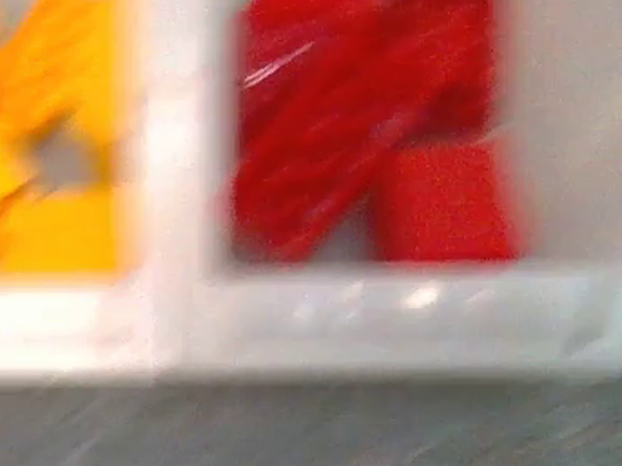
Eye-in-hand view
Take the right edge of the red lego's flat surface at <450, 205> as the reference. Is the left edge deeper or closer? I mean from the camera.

closer

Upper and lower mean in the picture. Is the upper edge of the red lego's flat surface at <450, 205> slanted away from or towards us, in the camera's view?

away

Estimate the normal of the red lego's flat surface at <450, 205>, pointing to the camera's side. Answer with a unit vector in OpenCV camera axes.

(0.11, -0.51, -0.85)

